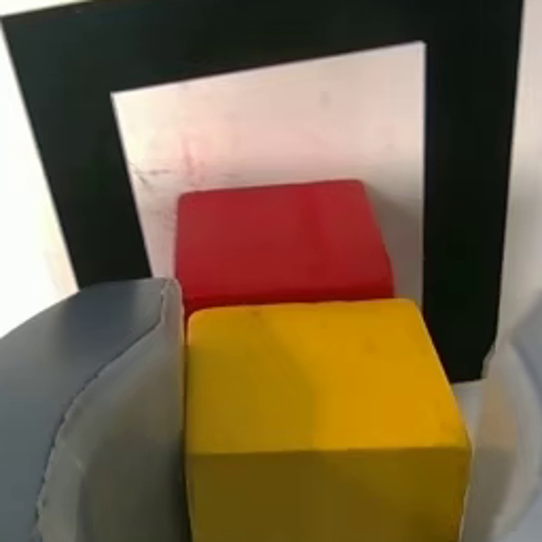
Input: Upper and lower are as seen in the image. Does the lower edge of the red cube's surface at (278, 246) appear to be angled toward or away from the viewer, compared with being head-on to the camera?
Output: toward
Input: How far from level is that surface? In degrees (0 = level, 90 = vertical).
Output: 89 degrees
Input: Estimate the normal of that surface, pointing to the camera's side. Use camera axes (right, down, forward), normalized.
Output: (-0.04, -0.83, -0.56)
